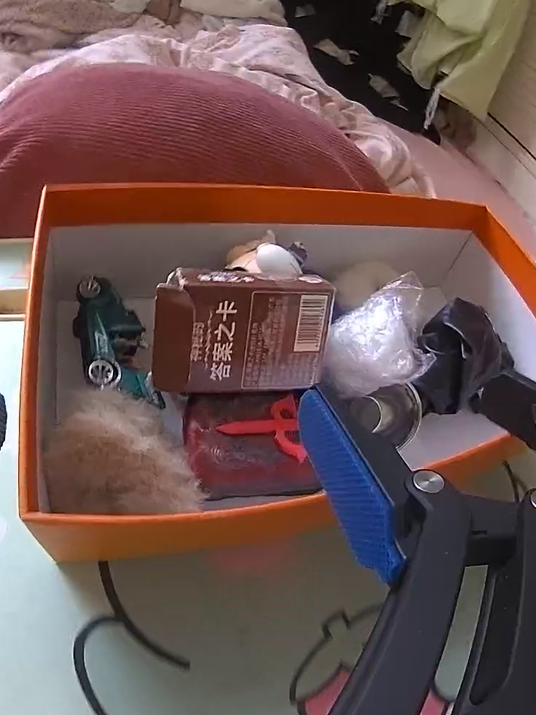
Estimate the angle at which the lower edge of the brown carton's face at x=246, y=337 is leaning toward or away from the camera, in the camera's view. 17° away from the camera
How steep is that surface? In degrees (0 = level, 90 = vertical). 55°
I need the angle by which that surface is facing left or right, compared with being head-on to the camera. 15° right
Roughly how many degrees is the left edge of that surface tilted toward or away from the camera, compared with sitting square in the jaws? 1° toward the camera
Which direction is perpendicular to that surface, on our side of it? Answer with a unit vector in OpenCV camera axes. (0.29, 0.33, -0.90)
